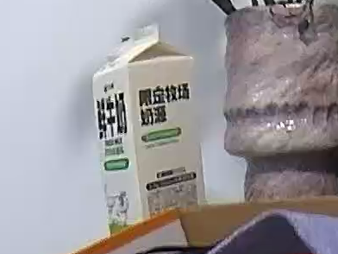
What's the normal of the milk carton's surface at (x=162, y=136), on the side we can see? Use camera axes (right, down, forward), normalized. (0.51, -0.06, -0.86)
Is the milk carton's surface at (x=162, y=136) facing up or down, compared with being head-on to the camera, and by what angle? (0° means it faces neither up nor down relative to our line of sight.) Up by 3 deg
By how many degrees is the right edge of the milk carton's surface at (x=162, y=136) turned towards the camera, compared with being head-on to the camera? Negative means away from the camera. -30
